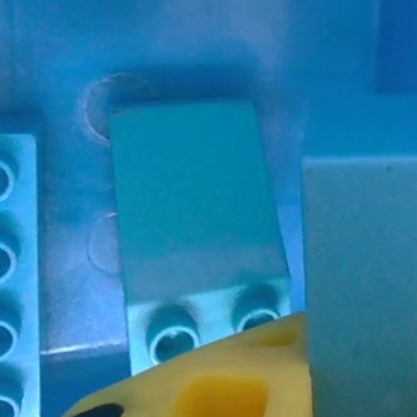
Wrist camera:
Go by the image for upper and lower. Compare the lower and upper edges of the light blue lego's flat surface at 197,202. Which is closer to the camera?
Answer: The lower edge.
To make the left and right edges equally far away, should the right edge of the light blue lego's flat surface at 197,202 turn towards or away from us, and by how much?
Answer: Turn it 1° towards us.
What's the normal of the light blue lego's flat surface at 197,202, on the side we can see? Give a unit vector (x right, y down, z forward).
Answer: (0.02, -0.43, -0.90)
